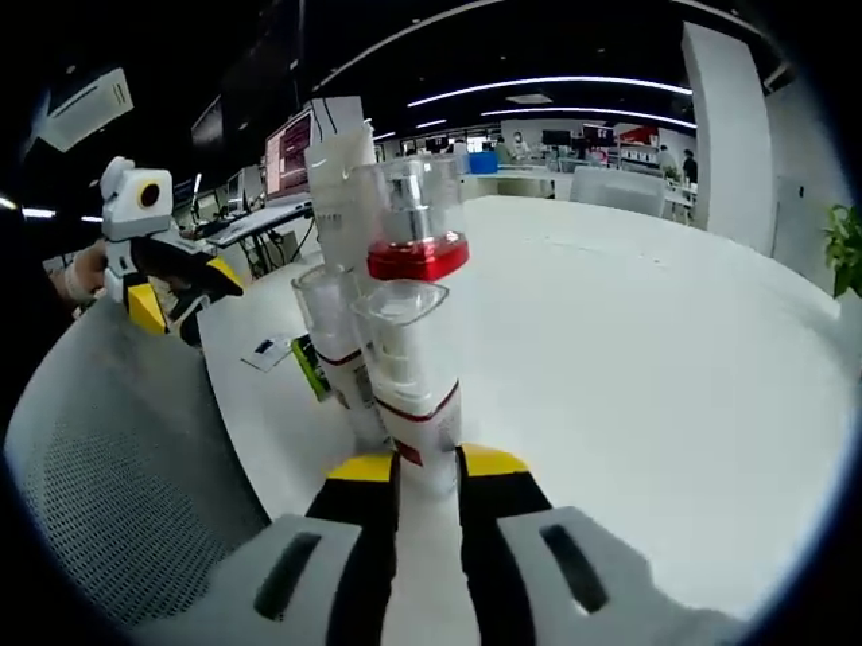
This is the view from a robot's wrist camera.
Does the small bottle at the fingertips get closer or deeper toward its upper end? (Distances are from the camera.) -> closer
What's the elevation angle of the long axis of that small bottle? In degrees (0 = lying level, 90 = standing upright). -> 87 degrees
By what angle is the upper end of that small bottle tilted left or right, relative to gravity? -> 2 degrees right
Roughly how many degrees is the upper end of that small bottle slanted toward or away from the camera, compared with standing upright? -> 2 degrees away from the camera
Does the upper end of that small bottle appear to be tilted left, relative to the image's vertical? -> yep
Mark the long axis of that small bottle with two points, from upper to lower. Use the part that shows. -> (396, 280) and (436, 496)
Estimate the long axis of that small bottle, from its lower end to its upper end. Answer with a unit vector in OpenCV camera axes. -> [-0.10, -0.86, -0.50]
